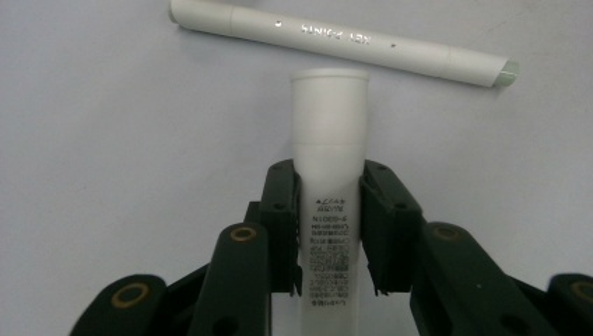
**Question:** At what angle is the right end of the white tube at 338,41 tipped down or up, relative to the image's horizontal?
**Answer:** down by 10°

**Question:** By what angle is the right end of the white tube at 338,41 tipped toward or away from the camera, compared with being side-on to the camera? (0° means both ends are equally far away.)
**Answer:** 0°

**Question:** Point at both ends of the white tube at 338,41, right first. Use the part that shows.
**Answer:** 516,74 and 169,12

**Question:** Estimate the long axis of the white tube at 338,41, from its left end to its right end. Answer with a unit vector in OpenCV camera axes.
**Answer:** x=0.98, y=0.20, z=-0.05

